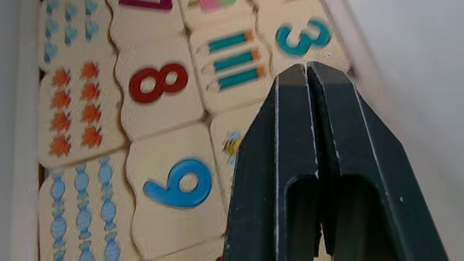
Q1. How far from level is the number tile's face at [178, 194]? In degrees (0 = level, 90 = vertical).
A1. 1 degree

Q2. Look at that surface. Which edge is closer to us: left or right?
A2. right

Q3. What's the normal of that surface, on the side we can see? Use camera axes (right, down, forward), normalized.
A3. (-0.15, -0.24, -0.96)

